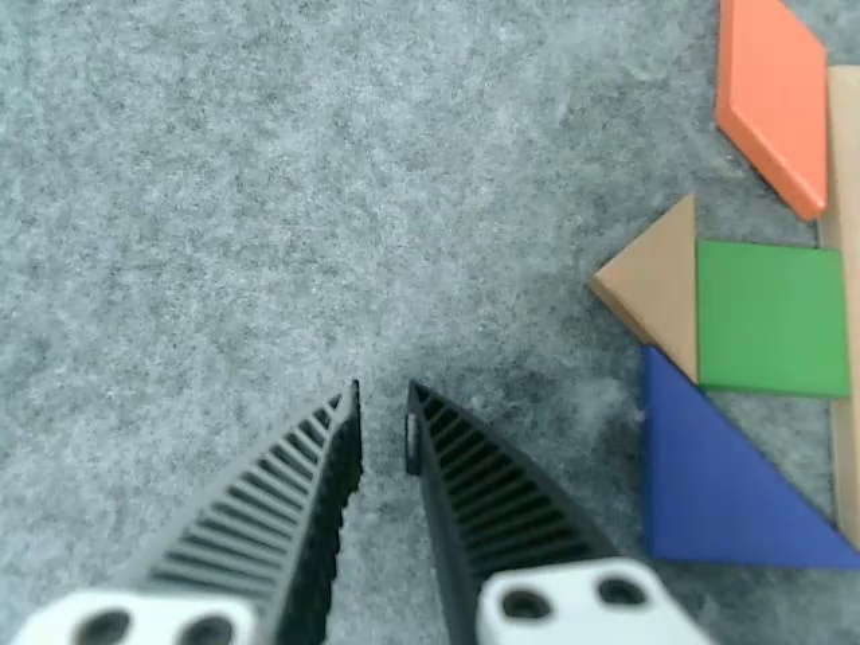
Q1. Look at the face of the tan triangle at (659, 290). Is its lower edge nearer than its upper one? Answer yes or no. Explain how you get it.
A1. Normal (right, down, forward): (0.00, -0.24, -0.97)
Result: Yes.

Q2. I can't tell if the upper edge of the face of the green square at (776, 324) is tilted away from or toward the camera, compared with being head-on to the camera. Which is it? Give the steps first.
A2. Normal (right, down, forward): (-0.01, -0.21, -0.98)
Result: Away from the camera.

